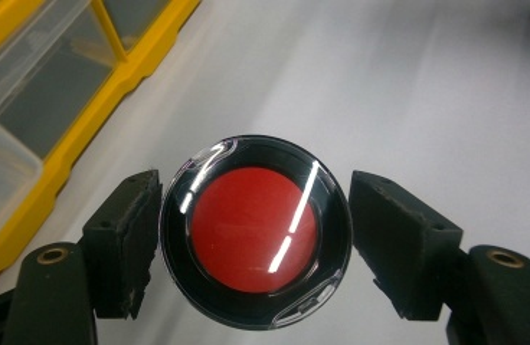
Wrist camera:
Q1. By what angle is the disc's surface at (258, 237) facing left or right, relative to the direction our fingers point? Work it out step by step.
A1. Normal (right, down, forward): [0.12, -0.29, -0.95]
Fingers: [-0.11, -0.30, 0.95]
Result: 0 deg

